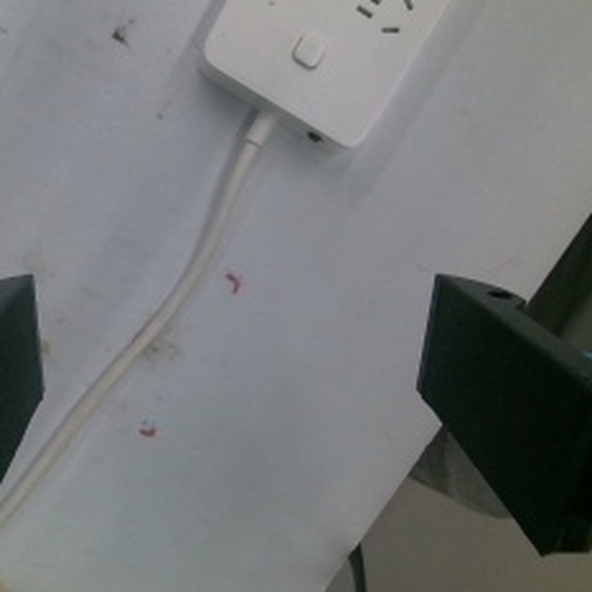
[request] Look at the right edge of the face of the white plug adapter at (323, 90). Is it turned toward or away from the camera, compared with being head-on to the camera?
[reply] Away
